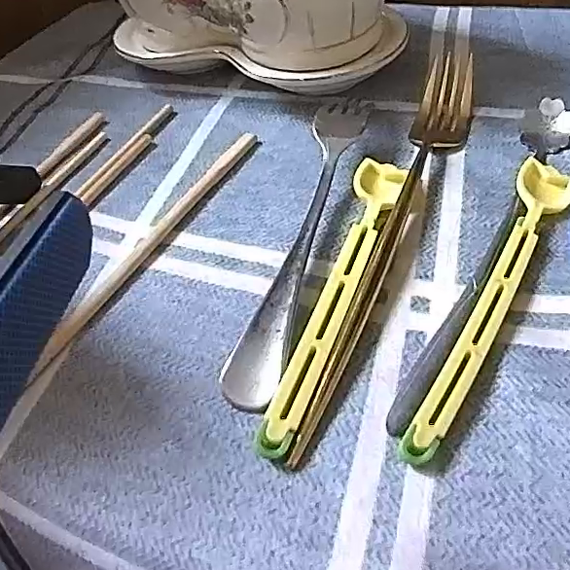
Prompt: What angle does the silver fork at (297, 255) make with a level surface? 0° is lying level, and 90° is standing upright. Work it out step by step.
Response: Ends: lower (242, 410); upper (351, 98)
Axis, upper to lower (right, down, forward): (-0.26, 0.74, -0.62)
Up: (-0.16, -0.65, -0.74)
Result: 1 degree

